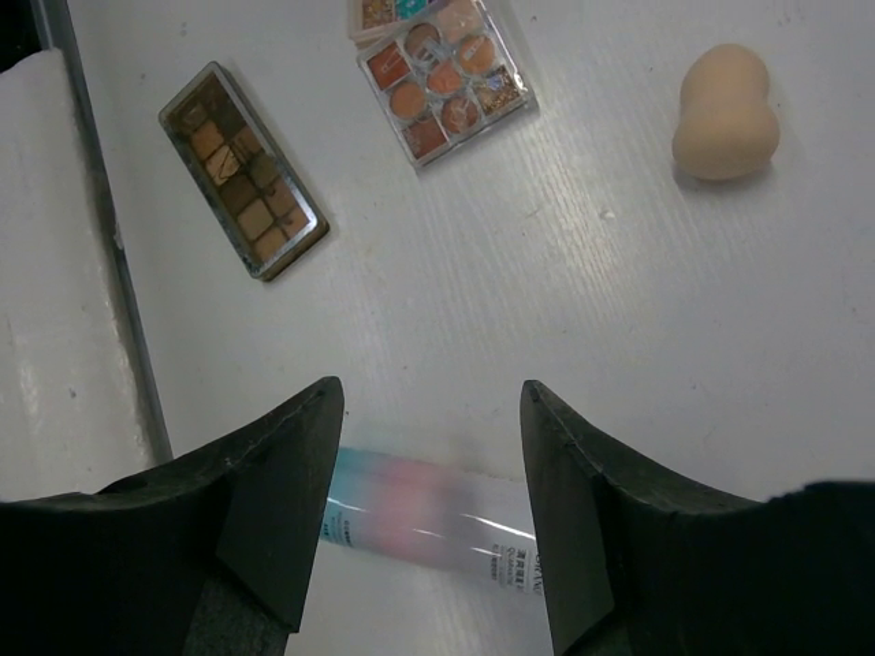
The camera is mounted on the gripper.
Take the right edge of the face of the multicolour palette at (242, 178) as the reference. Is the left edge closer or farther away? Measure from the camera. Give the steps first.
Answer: Normal (right, down, forward): (-0.31, -0.05, -0.95)
Result: farther away
